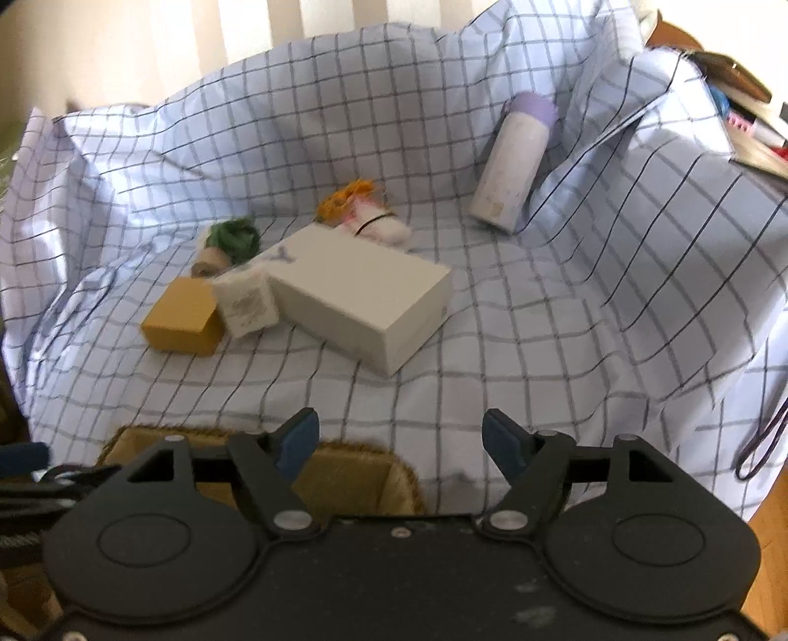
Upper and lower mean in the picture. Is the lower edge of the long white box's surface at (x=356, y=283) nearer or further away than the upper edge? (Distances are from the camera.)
nearer
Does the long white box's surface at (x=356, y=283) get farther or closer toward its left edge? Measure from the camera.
farther
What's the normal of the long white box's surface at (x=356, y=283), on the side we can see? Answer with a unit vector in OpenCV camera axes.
[-0.08, -0.73, -0.68]
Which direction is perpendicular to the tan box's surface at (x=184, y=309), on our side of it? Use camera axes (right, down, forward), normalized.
[-0.01, -0.72, -0.70]
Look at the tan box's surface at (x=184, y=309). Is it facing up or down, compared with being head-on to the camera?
up
